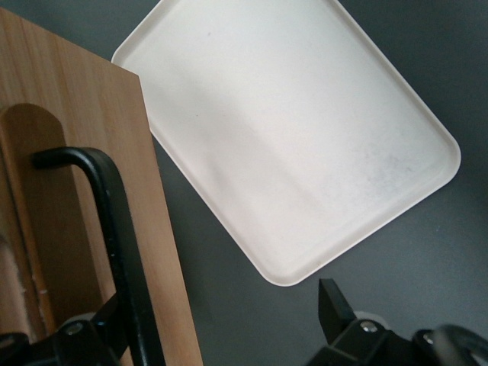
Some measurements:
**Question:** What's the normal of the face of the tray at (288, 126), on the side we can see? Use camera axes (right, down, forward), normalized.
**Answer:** [-0.24, 0.11, -0.97]

